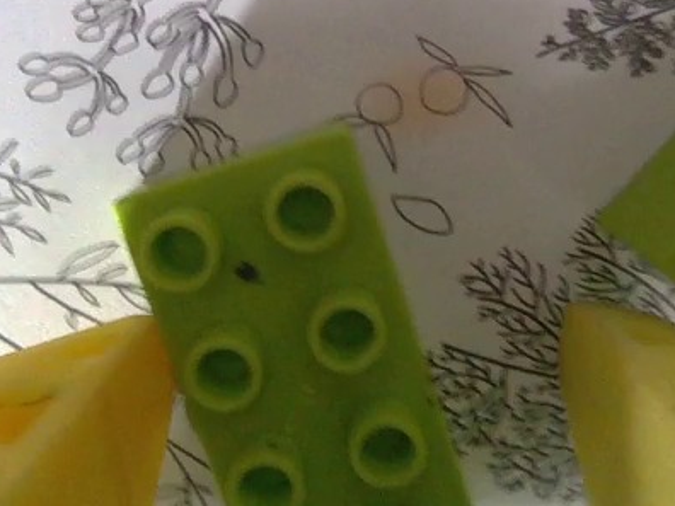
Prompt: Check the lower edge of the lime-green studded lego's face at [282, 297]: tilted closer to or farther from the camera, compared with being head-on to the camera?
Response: Farther.

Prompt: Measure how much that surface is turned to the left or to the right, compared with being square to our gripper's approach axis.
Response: 0 degrees.

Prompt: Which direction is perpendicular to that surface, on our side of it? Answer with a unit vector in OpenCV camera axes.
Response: [-0.04, 0.34, -0.94]

